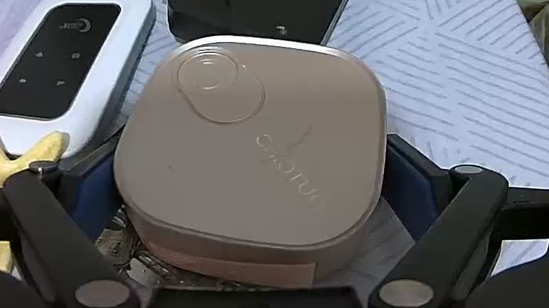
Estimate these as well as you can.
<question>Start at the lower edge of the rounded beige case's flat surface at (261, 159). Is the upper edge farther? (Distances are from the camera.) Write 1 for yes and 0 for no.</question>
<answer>1</answer>
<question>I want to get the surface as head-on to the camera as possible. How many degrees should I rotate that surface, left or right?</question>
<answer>turn it 2° right</answer>
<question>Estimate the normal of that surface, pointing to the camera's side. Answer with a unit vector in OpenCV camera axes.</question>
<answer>x=0.00, y=-0.51, z=-0.86</answer>
